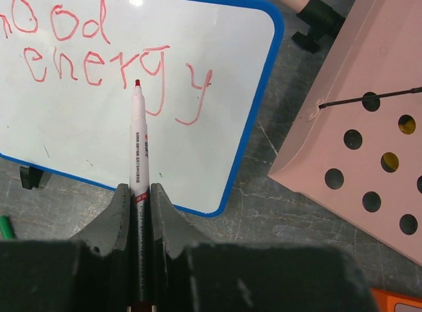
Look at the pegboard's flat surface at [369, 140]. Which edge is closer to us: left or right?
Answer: Left.
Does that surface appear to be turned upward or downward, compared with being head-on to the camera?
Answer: Up.
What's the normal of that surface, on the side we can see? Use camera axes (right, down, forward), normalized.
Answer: (0.34, -0.07, -0.94)
